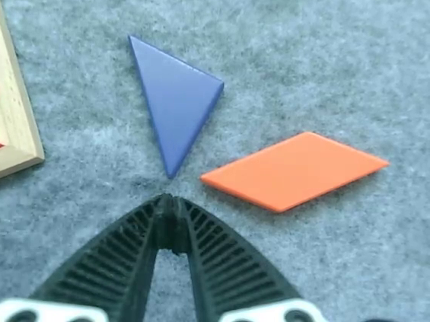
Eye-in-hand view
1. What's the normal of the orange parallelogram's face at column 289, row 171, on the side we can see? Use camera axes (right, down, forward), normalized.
(0.03, -0.19, -0.98)
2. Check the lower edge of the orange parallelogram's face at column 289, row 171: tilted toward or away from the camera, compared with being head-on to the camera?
toward
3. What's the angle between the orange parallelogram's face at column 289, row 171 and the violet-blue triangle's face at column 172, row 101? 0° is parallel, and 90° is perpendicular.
2°
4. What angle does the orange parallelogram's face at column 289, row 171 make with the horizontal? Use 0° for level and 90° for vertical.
3°
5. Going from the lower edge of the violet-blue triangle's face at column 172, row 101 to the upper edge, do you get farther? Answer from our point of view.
yes
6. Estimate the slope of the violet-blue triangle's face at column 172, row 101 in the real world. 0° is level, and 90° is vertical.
1°
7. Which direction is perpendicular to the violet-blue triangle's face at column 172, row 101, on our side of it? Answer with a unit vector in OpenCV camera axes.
(0.04, -0.17, -0.98)
